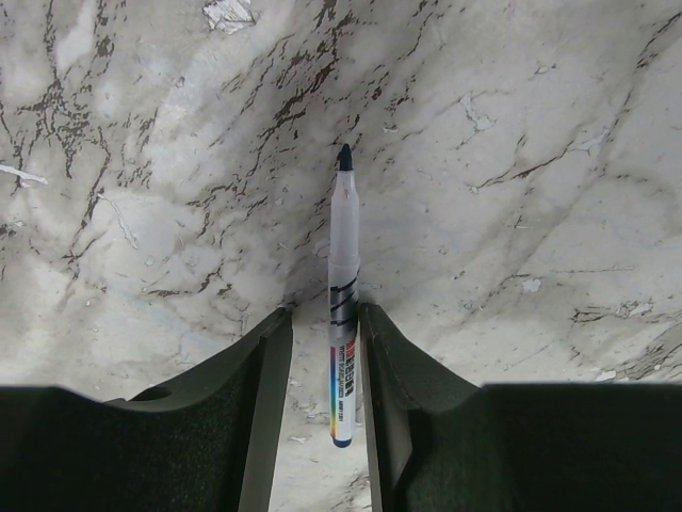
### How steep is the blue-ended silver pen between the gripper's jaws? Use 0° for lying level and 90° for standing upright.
4 degrees

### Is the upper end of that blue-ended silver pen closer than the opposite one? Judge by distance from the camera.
yes

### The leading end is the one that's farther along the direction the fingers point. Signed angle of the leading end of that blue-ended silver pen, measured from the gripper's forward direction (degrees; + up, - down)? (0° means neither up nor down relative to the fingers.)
72

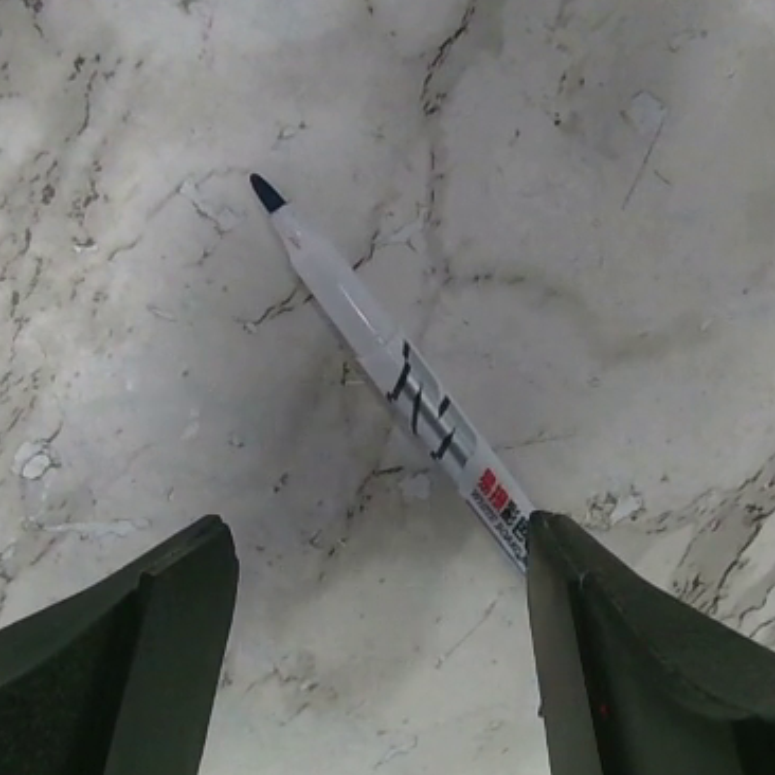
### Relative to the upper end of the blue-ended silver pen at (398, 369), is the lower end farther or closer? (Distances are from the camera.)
farther

